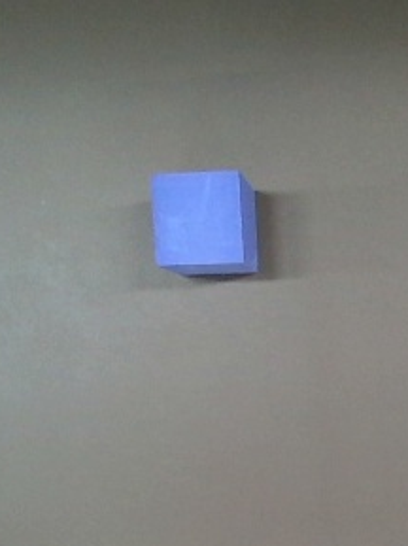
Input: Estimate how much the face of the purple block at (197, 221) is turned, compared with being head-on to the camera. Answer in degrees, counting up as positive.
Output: 9
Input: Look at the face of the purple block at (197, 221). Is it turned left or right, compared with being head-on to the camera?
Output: left
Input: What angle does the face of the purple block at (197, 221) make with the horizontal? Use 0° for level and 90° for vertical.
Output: 2°
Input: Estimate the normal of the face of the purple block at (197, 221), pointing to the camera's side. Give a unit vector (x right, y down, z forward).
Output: x=-0.19, y=-0.09, z=-0.98
